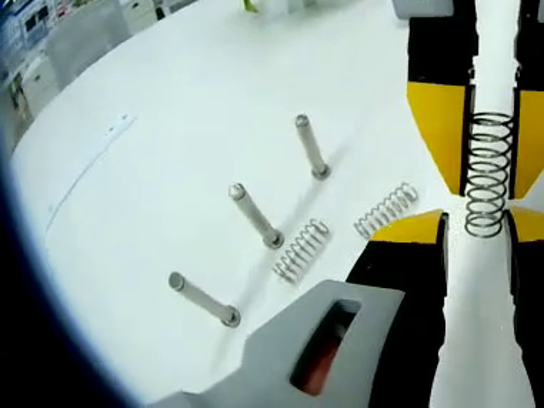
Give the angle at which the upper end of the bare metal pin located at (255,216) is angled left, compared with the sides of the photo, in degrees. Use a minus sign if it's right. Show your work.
Ends: upper (233,185); lower (280,246)
Result: 37
